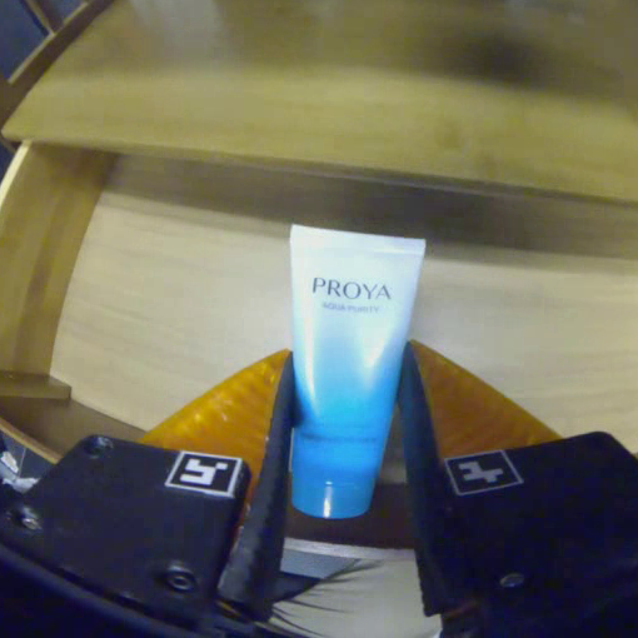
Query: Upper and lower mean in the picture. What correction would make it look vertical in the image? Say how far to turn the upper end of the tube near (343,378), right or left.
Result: Turn it left by 5°.
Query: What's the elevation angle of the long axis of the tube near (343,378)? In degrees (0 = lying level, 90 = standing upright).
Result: 22°.
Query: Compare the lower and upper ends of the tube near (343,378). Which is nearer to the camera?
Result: The upper end.
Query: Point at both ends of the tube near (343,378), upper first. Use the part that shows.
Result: (356,230) and (330,519)
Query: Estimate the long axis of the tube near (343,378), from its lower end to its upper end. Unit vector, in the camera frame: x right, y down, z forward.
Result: (0.07, -0.96, -0.26)
